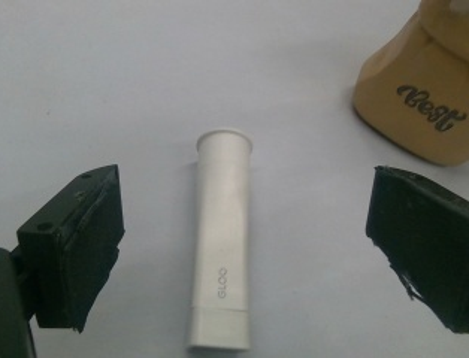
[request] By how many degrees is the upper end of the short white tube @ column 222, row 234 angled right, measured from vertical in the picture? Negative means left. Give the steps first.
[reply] Ends: upper column 225, row 130; lower column 220, row 348
Result: 1
